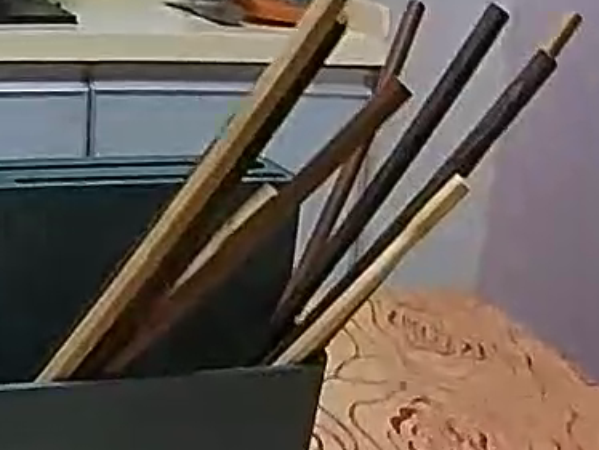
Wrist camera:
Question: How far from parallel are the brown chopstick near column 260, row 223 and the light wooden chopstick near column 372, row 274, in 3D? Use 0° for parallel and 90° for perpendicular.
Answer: 5 degrees.

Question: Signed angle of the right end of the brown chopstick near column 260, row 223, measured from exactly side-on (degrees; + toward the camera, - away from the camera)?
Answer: 15

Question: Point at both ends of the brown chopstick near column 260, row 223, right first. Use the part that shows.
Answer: column 404, row 83 and column 111, row 361

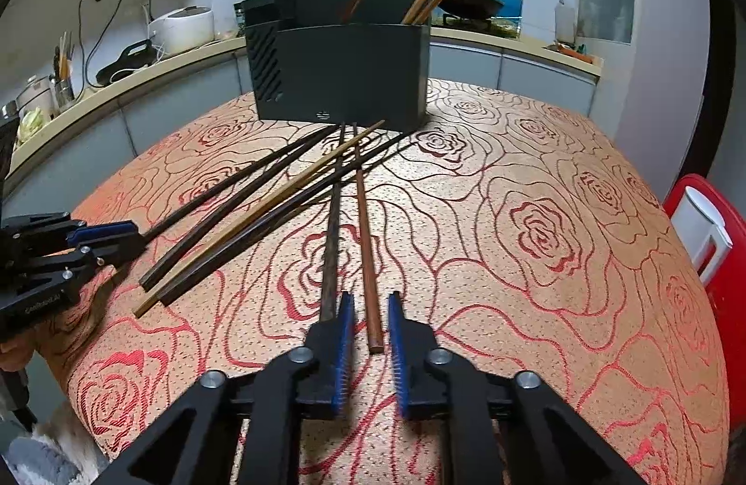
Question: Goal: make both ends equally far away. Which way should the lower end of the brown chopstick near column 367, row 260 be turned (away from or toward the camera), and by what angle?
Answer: Turn it away from the camera by 48 degrees.

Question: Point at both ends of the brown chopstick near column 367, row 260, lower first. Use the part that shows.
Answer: column 377, row 353 and column 358, row 166

